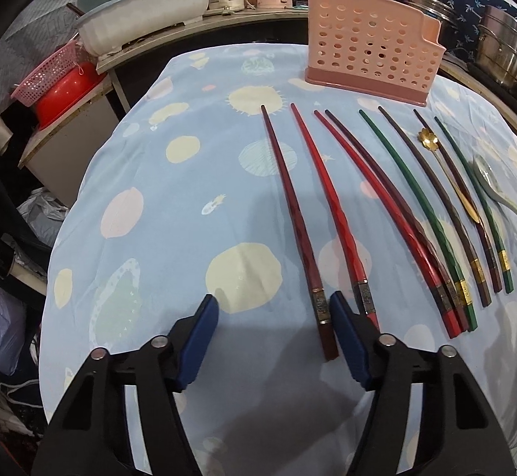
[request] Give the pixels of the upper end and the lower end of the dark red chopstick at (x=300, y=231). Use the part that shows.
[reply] (x=262, y=105) and (x=332, y=359)
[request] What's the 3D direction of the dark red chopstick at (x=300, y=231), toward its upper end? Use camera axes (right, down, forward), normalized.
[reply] x=-0.15, y=-0.87, z=0.47
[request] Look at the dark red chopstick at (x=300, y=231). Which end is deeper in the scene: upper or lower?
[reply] the upper end
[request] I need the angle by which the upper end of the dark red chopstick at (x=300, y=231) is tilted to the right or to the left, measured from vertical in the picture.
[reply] 15° to the left
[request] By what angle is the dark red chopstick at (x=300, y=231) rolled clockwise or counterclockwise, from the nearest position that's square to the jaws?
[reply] 14° counterclockwise
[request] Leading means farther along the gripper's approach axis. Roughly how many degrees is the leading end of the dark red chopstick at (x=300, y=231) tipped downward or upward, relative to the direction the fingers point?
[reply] 47° upward
